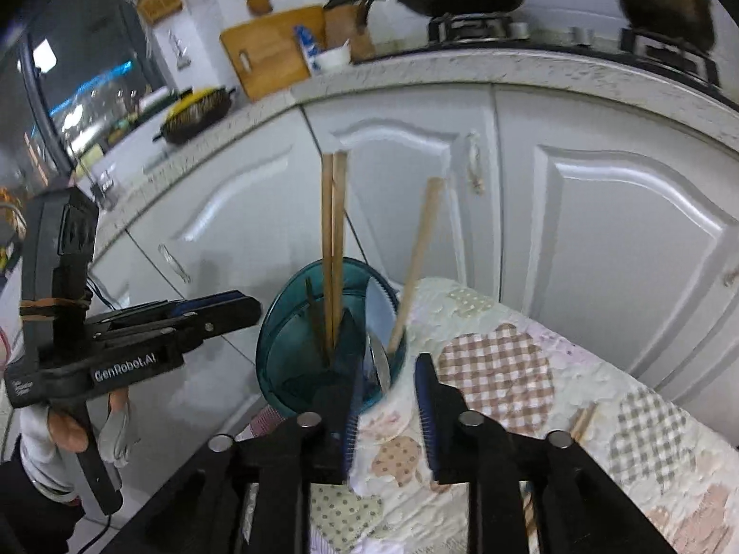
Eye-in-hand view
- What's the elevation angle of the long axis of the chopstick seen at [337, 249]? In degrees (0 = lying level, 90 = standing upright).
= 60 degrees.
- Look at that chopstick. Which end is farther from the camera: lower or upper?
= Lower.
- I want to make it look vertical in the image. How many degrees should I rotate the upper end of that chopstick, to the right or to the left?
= Turn it 1 degree left.
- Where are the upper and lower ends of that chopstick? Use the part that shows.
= [341, 151] and [337, 347]
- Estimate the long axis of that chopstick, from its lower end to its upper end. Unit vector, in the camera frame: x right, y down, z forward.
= [0.05, -0.93, -0.37]
